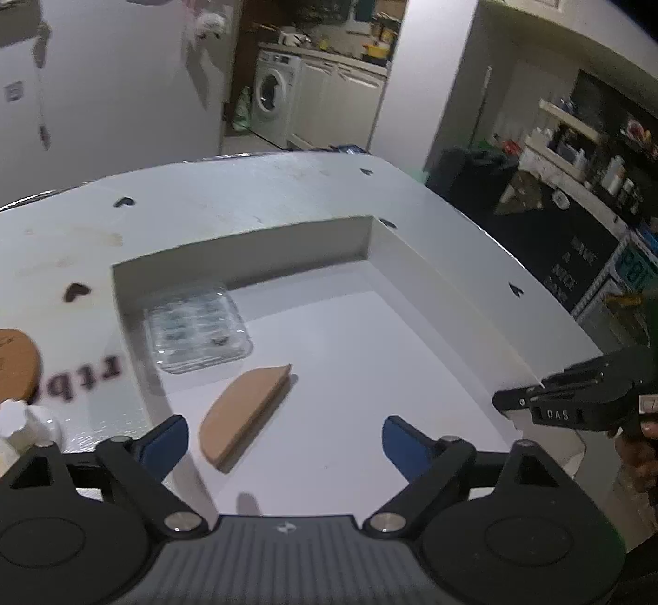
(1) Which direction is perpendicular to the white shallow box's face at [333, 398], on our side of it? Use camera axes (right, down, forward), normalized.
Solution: x=0.25, y=-0.71, z=-0.66
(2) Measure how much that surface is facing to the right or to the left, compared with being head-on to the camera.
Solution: Right by 18 deg
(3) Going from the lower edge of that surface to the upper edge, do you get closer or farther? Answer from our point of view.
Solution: Farther
